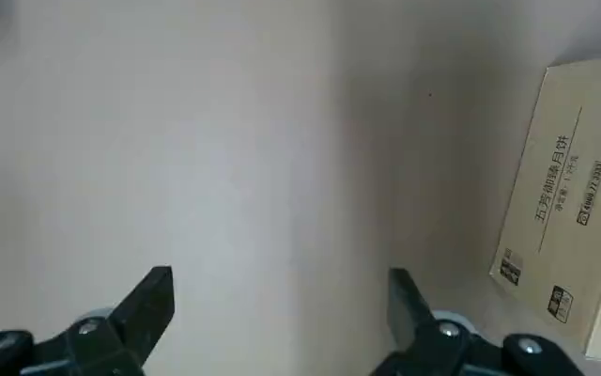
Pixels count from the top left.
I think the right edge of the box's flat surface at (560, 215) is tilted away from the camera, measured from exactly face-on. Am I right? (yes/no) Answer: No.
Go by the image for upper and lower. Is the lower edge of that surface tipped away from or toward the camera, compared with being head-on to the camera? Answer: Toward the camera.
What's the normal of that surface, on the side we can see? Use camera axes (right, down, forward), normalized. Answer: [-0.98, -0.21, 0.03]
